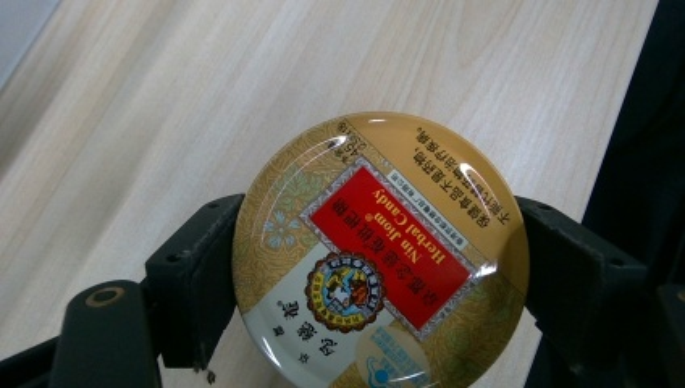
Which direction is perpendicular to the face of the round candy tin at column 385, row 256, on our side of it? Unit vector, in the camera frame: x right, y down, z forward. (0.00, -0.05, -1.00)
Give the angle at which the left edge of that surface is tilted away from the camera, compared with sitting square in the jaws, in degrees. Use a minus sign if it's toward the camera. 0
